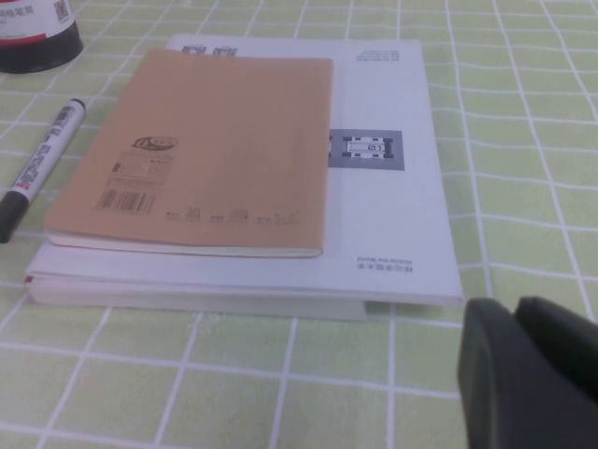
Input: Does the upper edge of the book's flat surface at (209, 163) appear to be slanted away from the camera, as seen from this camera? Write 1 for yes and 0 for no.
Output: 1
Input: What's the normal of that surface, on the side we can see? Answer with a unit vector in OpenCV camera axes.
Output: (0.02, -0.74, -0.67)
